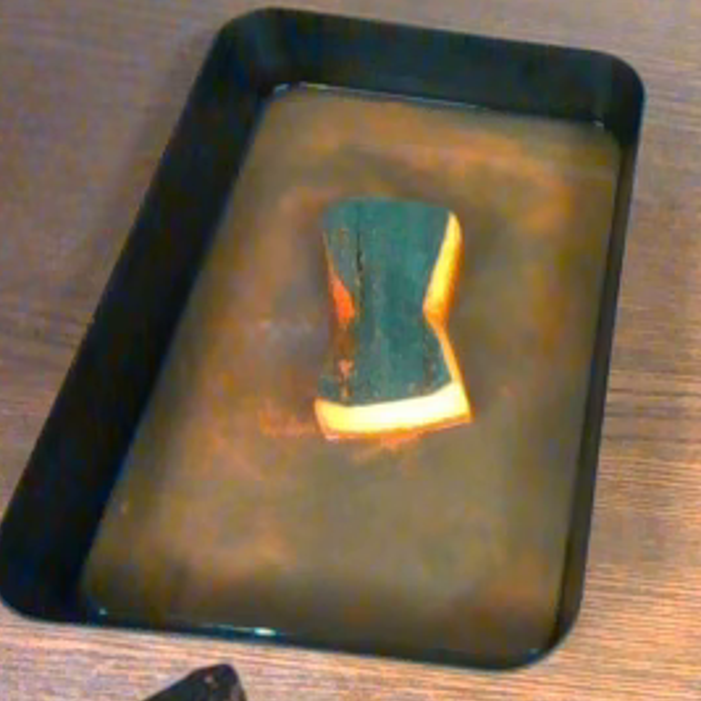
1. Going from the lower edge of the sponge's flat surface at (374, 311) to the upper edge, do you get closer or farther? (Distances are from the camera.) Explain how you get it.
Normal (right, down, forward): (-0.21, -0.46, -0.86)
Result: Farther.
